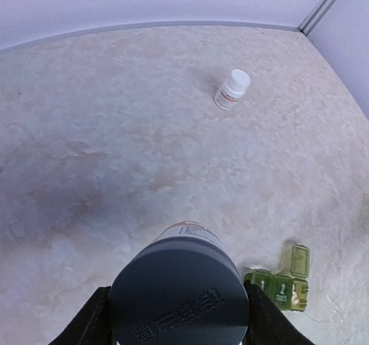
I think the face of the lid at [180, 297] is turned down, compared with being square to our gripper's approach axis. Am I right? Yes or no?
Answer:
No.
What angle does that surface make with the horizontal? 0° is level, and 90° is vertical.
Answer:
26 degrees.
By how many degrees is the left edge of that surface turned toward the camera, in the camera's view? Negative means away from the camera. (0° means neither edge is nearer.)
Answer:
-4
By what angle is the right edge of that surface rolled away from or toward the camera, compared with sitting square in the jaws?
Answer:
Toward by 4 degrees.
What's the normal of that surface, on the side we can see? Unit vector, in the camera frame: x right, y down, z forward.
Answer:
x=-0.04, y=-0.15, z=-0.99
